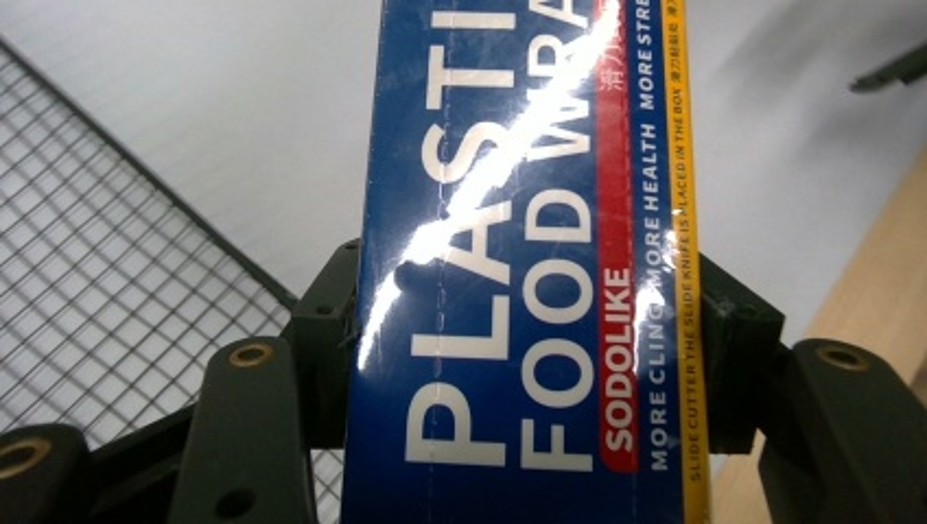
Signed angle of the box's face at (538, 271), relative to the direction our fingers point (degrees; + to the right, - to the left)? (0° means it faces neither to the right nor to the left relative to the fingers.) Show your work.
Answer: Normal (right, down, forward): (-0.03, -0.20, -0.98)
Fingers: (0.00, -0.32, 0.95)
Result: -2
